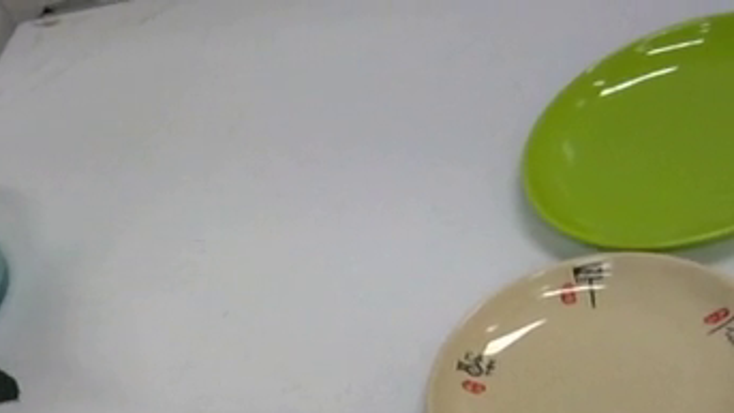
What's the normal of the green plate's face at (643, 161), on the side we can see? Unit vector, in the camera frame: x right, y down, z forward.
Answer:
x=-0.31, y=-0.64, z=-0.71
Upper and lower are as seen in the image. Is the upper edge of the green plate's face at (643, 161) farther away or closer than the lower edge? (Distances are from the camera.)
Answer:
Farther away
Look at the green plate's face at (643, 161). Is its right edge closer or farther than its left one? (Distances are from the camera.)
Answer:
Closer
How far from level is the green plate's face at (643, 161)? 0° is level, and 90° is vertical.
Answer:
1 degree
